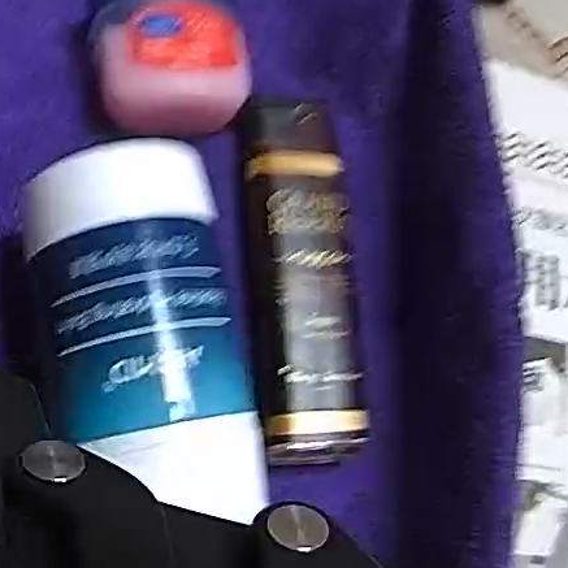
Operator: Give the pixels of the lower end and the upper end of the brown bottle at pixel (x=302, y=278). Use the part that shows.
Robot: (x=308, y=462) and (x=281, y=95)
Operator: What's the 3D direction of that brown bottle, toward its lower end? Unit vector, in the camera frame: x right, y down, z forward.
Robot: x=0.09, y=0.95, z=-0.29
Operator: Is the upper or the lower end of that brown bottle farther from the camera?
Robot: Upper.
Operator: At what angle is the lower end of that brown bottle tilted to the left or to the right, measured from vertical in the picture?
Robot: 4° right.
